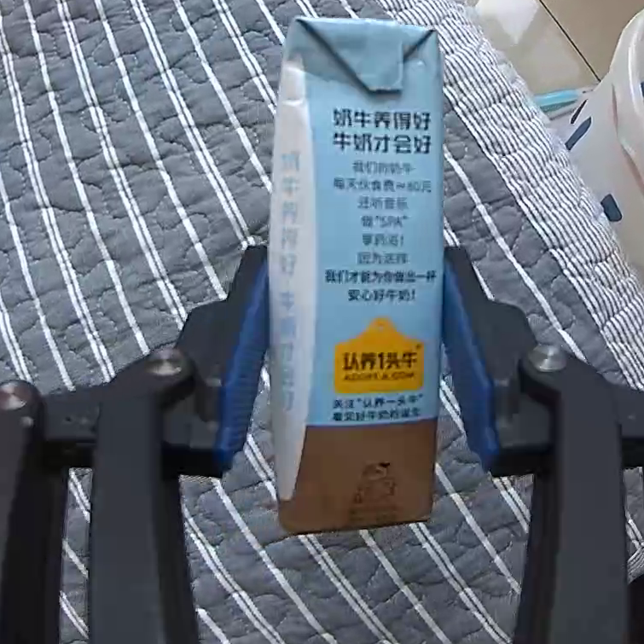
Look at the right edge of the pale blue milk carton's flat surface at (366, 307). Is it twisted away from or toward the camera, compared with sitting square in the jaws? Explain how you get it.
Normal (right, down, forward): x=0.11, y=0.12, z=-0.99
Line between the fingertips: x=1.00, y=0.01, z=-0.04
Result: Away from the camera.
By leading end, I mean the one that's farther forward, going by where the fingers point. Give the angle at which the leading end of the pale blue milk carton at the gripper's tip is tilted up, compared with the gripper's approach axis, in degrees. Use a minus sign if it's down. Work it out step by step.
Ends: upper (362, 17); lower (350, 537)
Axis, lower to upper (right, down, forward): x=0.03, y=-0.99, z=-0.12
Fingers: x=0.04, y=-0.59, z=0.81
Result: 61
